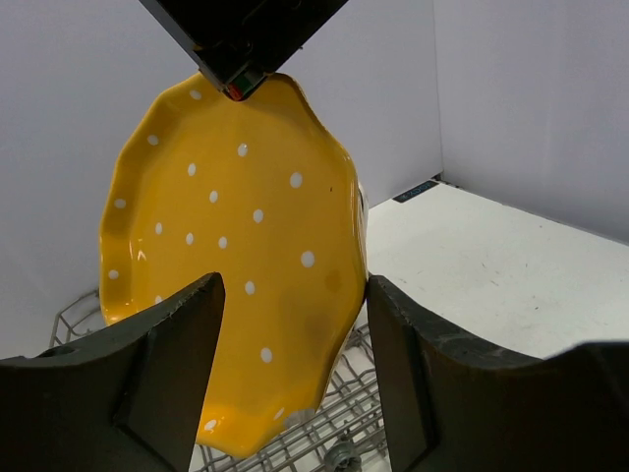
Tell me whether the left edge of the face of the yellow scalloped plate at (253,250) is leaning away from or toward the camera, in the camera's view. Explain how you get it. Normal (right, down, forward): [-0.54, -0.01, -0.84]
Result: Away
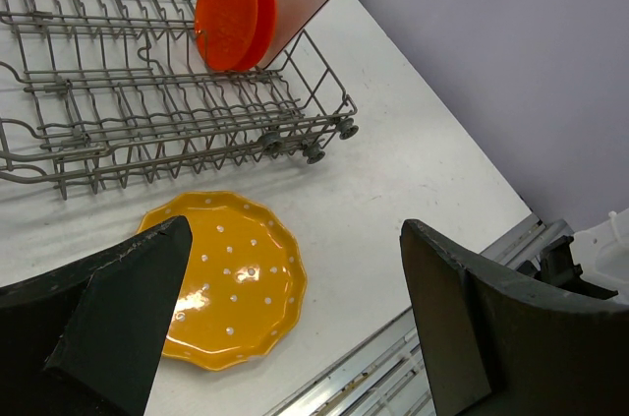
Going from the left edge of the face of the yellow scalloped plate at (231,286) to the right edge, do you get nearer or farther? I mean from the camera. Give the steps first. Normal (right, down, forward): [0.42, -0.47, -0.78]
Result: Farther
